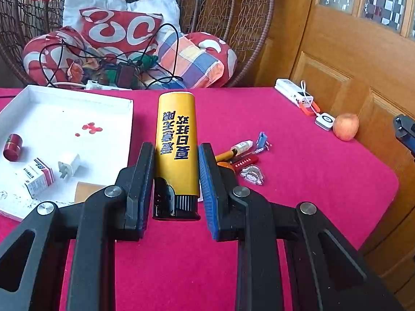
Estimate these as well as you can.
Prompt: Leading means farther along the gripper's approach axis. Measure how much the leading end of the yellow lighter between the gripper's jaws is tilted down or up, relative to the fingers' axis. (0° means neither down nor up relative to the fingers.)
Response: up by 41 degrees

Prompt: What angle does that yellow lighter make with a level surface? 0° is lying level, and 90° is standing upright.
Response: 27 degrees

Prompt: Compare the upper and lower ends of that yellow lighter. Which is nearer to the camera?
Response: lower

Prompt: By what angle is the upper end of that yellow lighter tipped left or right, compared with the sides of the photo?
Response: 0 degrees

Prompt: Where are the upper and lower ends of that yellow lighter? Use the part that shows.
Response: (176, 91) and (176, 220)

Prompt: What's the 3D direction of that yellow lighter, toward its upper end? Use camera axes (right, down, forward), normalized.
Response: x=-0.07, y=-0.94, z=0.32

